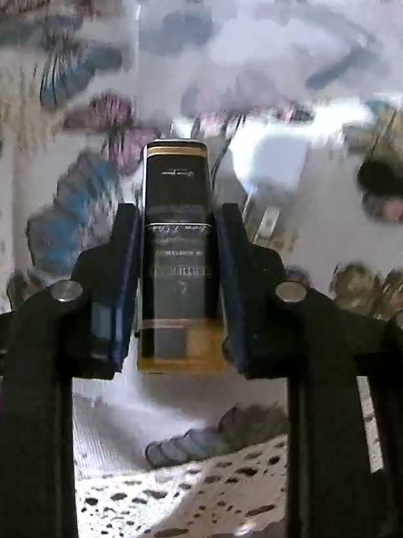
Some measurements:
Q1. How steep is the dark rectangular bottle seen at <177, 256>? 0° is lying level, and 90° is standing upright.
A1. 8°

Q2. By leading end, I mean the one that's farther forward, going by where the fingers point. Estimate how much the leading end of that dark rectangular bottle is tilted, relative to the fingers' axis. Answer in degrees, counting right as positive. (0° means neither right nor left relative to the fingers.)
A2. 0

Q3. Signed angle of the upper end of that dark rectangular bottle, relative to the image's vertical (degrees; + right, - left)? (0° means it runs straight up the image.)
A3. 0

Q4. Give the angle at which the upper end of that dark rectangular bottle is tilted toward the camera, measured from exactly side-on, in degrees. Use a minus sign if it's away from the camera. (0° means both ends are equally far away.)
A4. -19

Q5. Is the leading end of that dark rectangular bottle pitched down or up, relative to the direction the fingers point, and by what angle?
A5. up by 37°

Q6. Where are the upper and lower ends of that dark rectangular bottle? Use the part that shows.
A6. <177, 139> and <177, 372>

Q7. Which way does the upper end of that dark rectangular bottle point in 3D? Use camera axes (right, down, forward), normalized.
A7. [-0.02, -0.96, 0.27]

